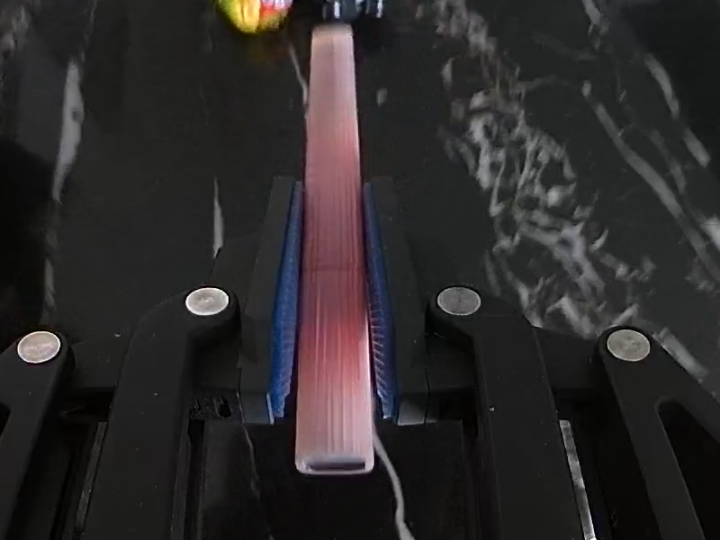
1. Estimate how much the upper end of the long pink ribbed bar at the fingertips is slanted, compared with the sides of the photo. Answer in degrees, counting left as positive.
-1
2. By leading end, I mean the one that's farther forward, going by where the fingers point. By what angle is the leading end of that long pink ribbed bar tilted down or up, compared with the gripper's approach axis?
31 degrees up
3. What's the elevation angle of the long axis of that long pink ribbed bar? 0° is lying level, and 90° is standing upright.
3 degrees
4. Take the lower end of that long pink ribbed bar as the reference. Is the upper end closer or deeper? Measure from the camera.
deeper
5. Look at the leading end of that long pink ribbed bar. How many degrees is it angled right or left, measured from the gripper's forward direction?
1 degree right
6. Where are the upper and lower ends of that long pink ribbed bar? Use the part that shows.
(334, 26) and (329, 474)
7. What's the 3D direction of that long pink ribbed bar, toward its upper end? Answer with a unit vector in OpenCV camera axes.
x=-0.02, y=-0.93, z=0.36
